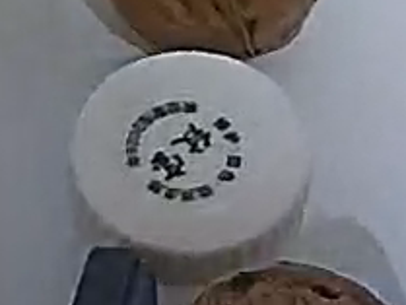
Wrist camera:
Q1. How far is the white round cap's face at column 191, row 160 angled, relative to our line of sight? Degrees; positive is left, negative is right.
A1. -1

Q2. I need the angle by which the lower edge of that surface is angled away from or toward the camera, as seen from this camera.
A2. 29° toward

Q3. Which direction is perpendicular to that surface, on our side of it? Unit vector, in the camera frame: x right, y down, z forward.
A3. [0.03, -0.49, -0.87]

